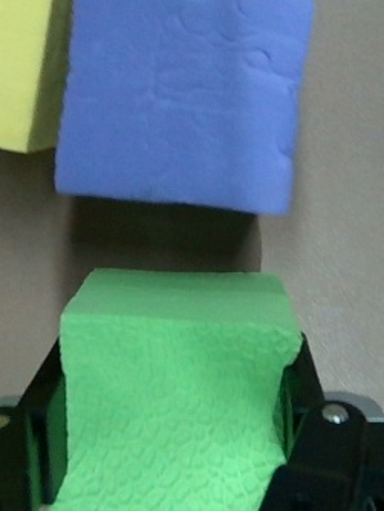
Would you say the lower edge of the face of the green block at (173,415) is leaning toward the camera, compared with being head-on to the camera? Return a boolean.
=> False
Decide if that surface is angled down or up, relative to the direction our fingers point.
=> Up.
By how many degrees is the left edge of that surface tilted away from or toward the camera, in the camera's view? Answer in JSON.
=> {"direction": "away", "degrees": 2}
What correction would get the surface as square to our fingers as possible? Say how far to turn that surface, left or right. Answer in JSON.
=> {"turn": "left", "degrees": 2}
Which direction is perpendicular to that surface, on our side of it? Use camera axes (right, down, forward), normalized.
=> [-0.01, 0.15, -0.99]
